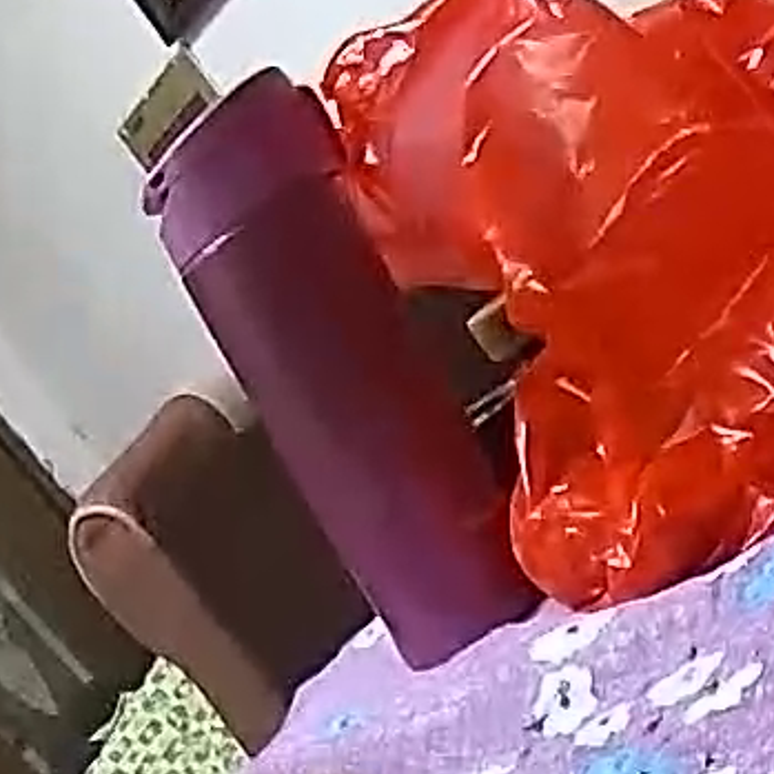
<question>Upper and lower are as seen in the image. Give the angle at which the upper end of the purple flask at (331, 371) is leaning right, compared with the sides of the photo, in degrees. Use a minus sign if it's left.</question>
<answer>-25</answer>
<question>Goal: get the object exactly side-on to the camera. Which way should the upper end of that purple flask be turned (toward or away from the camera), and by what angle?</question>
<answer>Turn it 1° toward the camera</answer>
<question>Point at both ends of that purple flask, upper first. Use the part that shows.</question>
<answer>(209, 97) and (468, 645)</answer>
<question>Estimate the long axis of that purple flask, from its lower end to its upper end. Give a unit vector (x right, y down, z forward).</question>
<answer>(-0.46, -0.89, -0.01)</answer>
